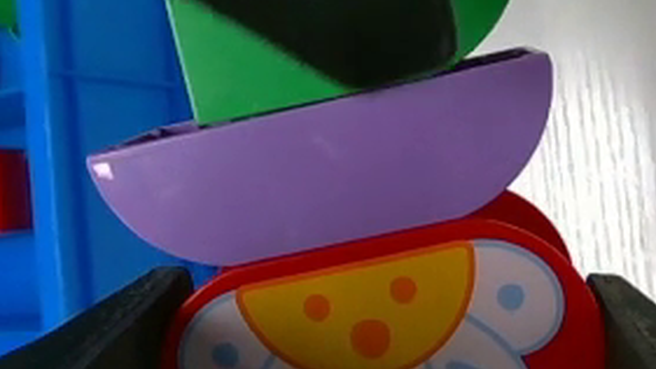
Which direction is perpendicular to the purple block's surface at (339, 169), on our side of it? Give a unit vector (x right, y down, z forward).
(-0.10, 0.23, -0.97)
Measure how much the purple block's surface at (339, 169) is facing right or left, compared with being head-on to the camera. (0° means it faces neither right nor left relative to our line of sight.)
Left by 5°
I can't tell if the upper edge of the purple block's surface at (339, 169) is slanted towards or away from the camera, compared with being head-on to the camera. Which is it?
Towards the camera
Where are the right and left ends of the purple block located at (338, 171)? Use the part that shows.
(563, 117) and (105, 227)
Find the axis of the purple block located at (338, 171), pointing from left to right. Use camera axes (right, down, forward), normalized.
(0.96, -0.23, -0.16)
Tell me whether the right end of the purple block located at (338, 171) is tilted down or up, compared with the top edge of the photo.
Up
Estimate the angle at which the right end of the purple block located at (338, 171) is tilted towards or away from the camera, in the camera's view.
Towards the camera by 9°
